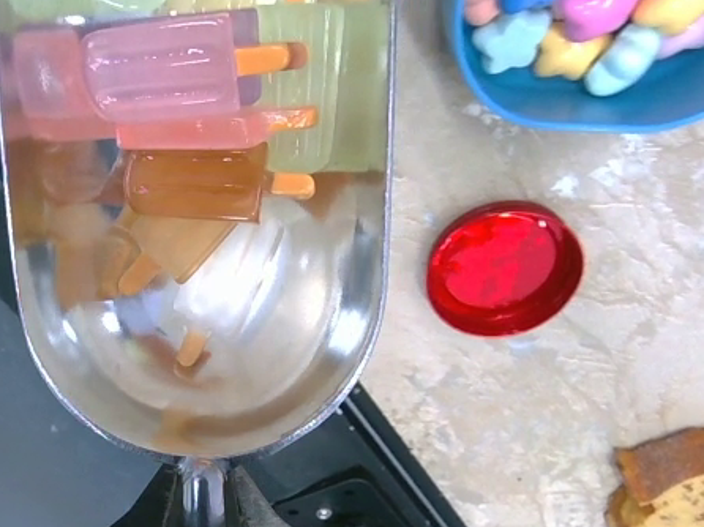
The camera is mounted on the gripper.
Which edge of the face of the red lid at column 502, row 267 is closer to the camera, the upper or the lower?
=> upper
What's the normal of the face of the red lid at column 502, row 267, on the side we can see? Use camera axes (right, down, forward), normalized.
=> [0.07, 0.51, -0.86]
